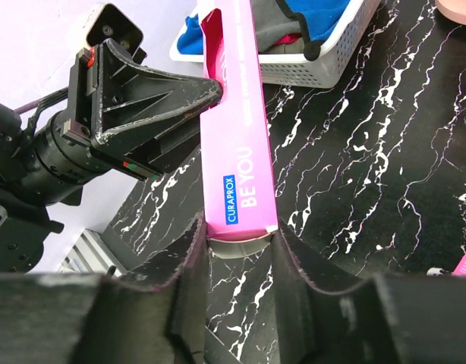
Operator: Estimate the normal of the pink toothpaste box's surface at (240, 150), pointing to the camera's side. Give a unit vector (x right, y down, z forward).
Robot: x=-0.27, y=-0.32, z=-0.91
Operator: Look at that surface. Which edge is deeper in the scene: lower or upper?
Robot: the upper edge
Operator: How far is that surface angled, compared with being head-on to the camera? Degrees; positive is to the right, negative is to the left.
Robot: -16
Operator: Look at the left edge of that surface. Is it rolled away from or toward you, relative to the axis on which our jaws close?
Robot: away from me
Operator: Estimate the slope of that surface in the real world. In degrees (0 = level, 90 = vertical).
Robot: 20°
